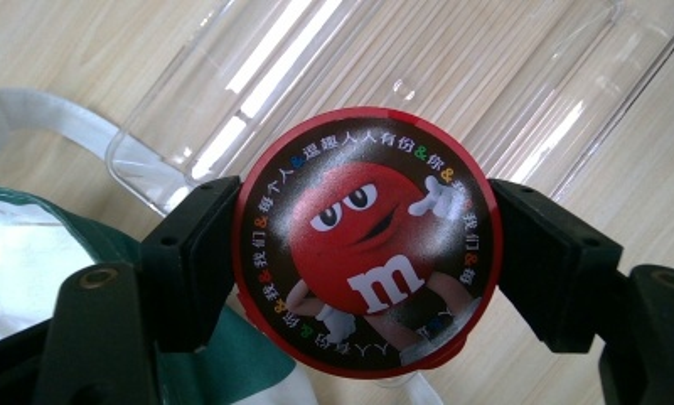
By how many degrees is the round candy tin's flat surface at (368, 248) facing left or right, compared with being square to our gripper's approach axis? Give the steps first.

Normal (right, down, forward): x=-0.04, y=0.00, z=-1.00
Fingers: x=0.00, y=-0.30, z=0.95
Result: Left by 2°.

